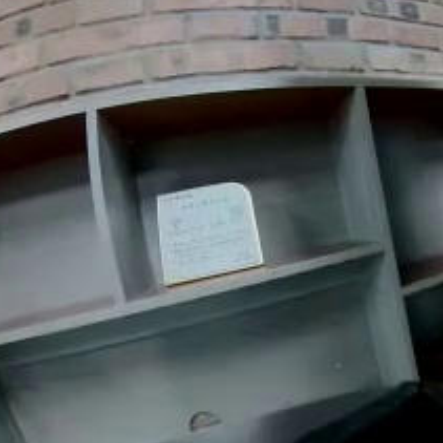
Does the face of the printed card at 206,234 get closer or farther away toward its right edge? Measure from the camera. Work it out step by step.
Normal (right, down, forward): x=-0.20, y=-0.35, z=-0.92
Result: Closer
